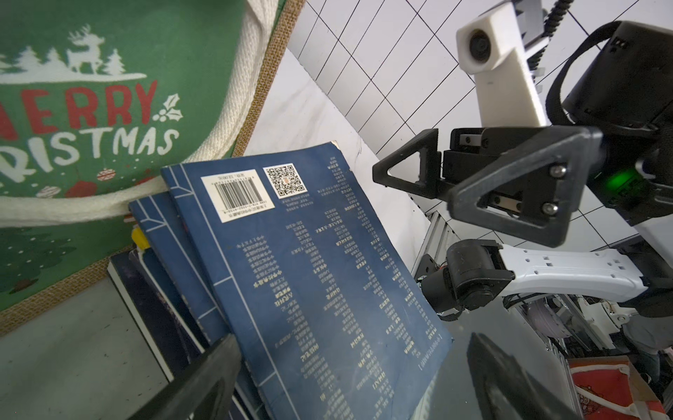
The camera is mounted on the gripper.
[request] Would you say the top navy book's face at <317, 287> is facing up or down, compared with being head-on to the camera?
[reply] Up
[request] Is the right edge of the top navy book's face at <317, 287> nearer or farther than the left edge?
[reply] Farther
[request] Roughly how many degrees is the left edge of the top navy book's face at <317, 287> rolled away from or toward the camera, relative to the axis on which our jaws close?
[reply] Toward the camera by 32°
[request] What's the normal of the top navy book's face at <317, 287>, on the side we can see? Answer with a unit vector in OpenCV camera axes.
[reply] (0.49, -0.46, -0.75)
